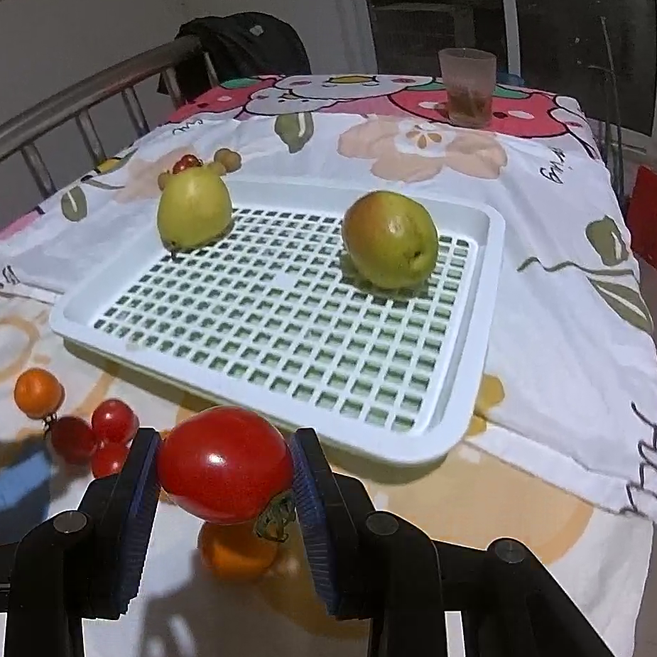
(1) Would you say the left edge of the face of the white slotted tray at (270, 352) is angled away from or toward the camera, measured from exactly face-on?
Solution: away
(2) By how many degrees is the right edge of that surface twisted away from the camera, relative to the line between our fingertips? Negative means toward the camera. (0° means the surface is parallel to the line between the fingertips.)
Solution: -15
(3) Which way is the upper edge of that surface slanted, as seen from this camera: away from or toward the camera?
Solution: away
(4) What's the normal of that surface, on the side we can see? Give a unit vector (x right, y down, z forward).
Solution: (-0.08, -0.71, -0.70)
